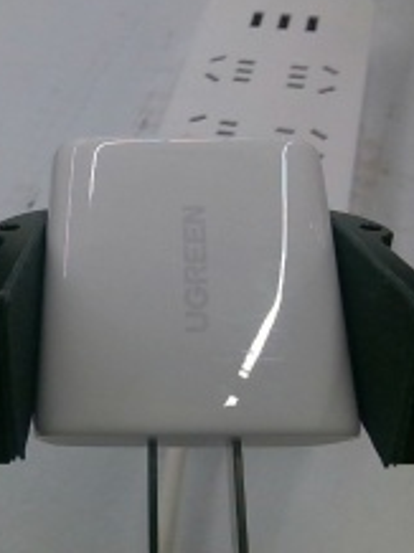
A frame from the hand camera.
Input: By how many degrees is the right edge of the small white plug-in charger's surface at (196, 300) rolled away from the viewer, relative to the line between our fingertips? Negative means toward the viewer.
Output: -4
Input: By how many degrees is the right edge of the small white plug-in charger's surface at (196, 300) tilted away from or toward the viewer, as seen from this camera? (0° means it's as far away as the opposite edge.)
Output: 3 degrees away from the viewer
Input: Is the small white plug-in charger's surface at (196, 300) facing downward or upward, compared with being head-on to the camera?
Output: upward
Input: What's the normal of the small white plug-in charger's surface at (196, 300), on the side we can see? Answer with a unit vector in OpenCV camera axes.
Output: [0.06, -0.32, -0.95]
